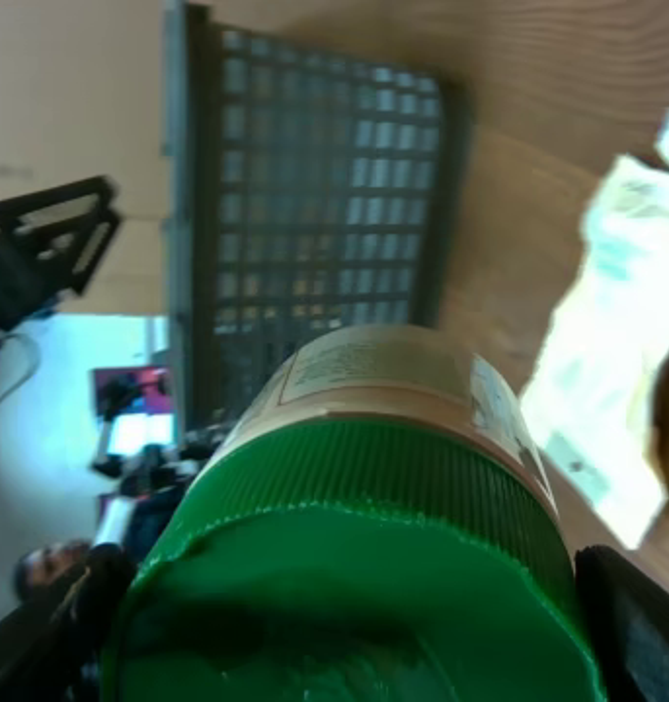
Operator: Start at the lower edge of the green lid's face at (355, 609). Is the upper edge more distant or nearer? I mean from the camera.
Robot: Nearer.
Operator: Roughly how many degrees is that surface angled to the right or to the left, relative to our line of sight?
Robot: 7 deg left.
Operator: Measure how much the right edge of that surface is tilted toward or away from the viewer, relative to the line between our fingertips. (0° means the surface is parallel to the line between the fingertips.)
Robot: 4 deg toward.
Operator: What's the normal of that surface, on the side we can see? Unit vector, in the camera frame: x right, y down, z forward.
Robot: x=-0.12, y=0.28, z=-0.95
